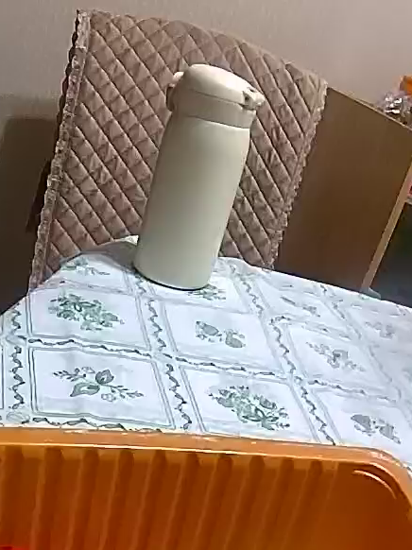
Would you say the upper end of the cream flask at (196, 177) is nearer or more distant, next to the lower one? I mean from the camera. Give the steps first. Ends: upper (220, 67); lower (171, 287)
Axis, lower to upper (right, down, forward): [0.24, -0.91, -0.35]
Result: nearer
